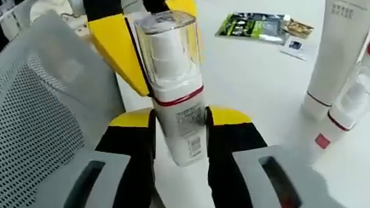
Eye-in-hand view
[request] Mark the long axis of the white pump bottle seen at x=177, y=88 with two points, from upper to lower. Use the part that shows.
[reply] x=162, y=11 and x=194, y=164
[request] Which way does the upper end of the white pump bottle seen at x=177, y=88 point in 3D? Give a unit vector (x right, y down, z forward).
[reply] x=-0.16, y=-0.81, z=-0.57
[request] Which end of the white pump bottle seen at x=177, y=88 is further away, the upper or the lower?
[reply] Lower.
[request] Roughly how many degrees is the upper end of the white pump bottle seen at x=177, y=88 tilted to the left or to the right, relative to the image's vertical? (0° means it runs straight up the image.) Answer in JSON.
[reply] {"direction": "left", "degrees": 12}
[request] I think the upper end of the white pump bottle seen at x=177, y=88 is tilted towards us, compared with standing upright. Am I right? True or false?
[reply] False.
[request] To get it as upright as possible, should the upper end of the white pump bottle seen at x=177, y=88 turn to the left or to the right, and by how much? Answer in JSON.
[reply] {"turn": "left", "degrees": 5}
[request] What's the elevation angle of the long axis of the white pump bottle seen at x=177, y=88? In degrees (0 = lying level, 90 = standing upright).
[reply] 73°.
